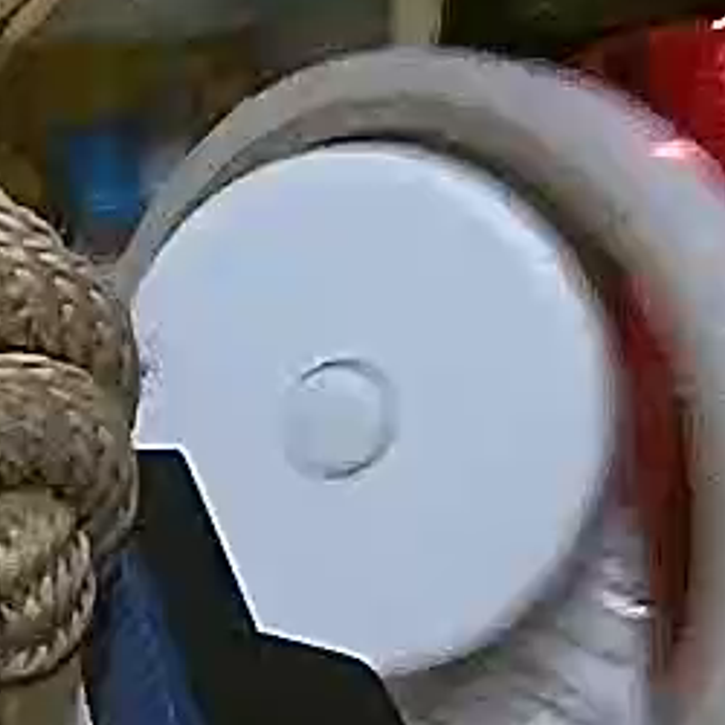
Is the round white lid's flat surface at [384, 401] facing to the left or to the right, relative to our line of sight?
left
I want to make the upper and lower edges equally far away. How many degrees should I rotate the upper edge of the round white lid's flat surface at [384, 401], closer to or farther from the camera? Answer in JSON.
{"turn": "farther", "degrees": 1}
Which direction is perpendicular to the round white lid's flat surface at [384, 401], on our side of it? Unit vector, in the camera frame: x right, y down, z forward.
(-0.33, -0.01, -0.94)
